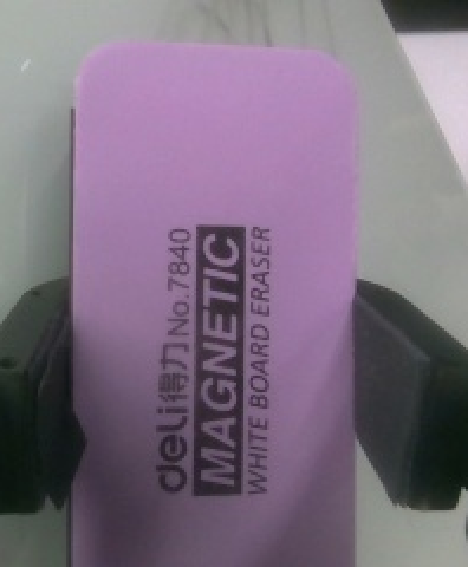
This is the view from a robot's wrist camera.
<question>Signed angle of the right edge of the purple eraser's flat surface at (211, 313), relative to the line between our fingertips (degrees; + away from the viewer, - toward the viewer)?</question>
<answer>4</answer>
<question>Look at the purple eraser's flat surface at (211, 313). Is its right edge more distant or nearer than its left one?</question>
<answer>more distant</answer>
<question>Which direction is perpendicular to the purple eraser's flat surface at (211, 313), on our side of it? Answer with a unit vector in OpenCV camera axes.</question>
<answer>(0.22, -0.04, -0.97)</answer>
